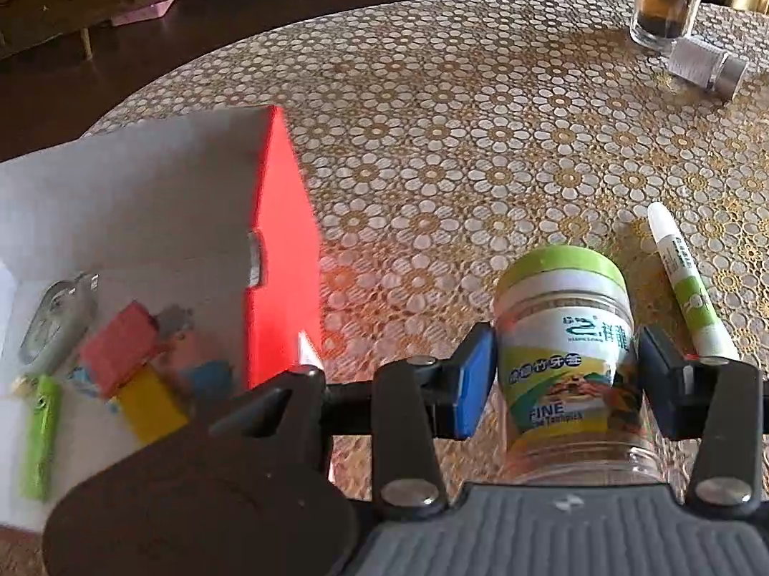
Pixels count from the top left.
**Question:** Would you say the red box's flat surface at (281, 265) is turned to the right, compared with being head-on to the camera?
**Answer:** yes

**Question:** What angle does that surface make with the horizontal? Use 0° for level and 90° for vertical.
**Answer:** 90°

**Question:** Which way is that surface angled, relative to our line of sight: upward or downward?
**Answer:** up

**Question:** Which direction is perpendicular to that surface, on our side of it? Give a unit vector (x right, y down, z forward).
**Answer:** [0.99, -0.15, -0.08]

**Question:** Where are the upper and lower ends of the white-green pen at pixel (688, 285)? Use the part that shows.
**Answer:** (651, 203) and (722, 367)

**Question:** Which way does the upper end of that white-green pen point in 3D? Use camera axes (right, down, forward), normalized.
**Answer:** [0.00, -0.81, 0.59]

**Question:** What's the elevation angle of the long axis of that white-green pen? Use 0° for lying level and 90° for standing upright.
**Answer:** 2°

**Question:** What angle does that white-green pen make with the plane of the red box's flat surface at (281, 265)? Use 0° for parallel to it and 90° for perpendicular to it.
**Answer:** 4°

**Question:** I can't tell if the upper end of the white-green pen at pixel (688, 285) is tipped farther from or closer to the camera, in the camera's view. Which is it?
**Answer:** farther

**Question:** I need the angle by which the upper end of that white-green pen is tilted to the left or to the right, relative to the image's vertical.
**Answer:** 23° left

